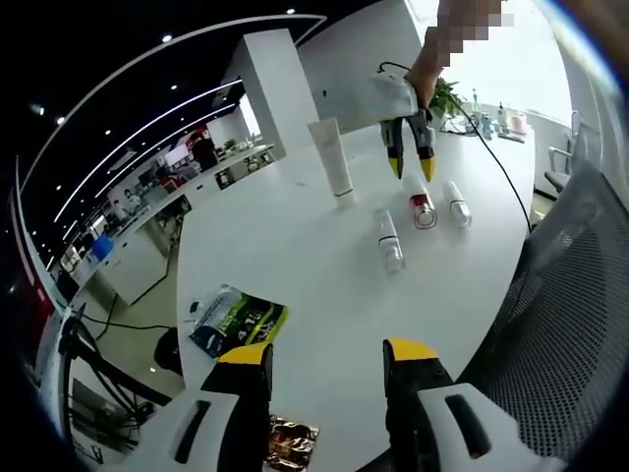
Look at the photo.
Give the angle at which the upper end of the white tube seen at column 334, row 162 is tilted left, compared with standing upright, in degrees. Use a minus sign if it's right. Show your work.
Ends: upper column 321, row 120; lower column 347, row 204
Axis, lower to upper (right, down, forward): (-0.32, -0.82, -0.48)
Up: (-0.29, -0.79, -0.54)
Result: 2
